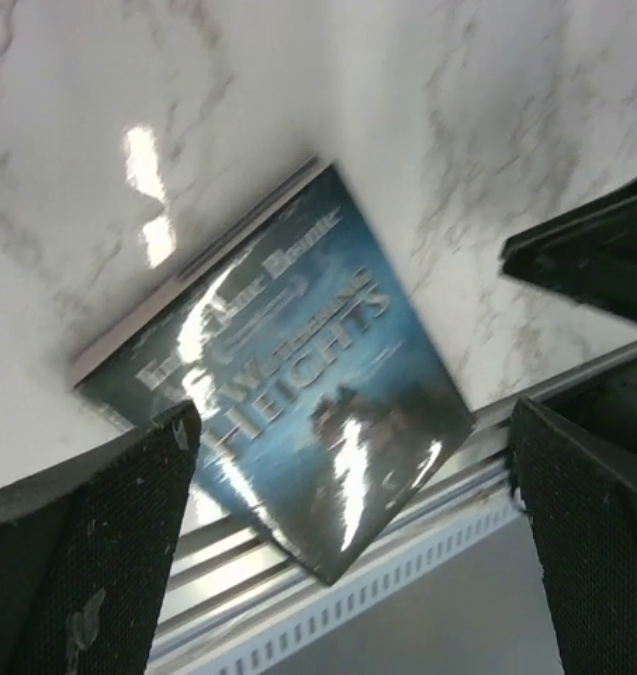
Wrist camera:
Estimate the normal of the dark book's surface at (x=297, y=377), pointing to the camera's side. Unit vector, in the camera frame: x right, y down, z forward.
(0.51, 0.33, -0.79)

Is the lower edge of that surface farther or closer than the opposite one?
farther

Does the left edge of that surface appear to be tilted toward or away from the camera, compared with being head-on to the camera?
toward the camera

